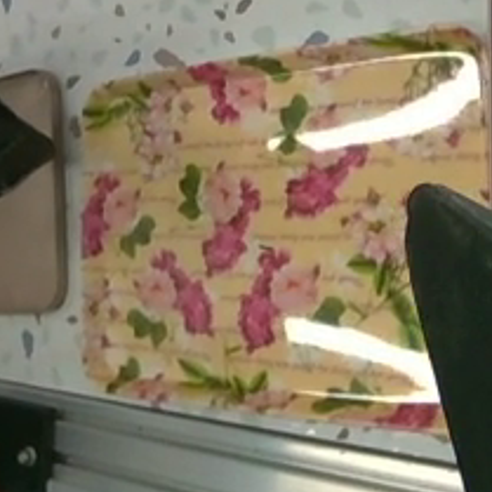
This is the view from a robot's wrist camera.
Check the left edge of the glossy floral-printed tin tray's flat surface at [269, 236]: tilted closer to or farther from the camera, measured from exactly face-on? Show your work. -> Normal (right, down, forward): x=-0.57, y=0.01, z=-0.82
Result: Farther from the camera
